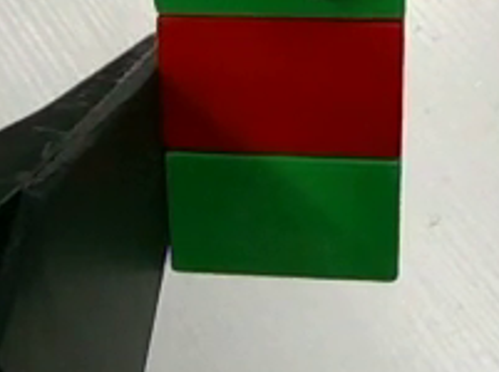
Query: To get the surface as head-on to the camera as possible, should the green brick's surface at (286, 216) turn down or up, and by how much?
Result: Turn it 29° up
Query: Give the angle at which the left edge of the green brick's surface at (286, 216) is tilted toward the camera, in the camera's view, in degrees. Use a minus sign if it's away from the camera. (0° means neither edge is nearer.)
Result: -7
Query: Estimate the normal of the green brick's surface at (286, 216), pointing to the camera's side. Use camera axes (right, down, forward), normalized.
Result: x=-0.15, y=0.46, z=-0.88
